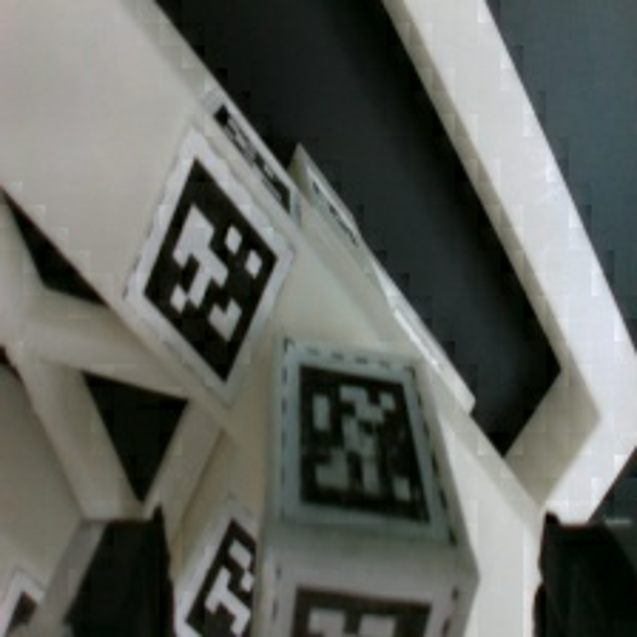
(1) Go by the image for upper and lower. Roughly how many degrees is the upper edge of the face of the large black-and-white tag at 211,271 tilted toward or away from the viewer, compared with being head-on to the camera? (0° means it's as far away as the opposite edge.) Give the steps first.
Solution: Normal (right, down, forward): (0.06, 0.32, -0.94)
Result: toward the viewer by 16 degrees
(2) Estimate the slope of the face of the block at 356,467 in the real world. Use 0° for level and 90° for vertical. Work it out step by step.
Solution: Normal (right, down, forward): (0.14, -0.84, -0.52)
Up: (0.10, 0.33, -0.94)
Result: 77 degrees
